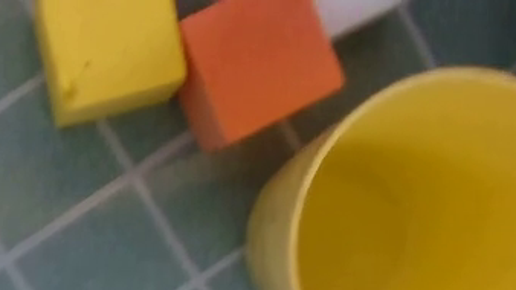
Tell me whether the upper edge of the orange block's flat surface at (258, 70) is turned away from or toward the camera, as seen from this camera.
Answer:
away
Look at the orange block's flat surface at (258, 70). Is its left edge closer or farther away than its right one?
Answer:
closer
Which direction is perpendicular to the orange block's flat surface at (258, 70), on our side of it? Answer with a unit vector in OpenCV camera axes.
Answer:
x=0.16, y=-0.08, z=-0.98
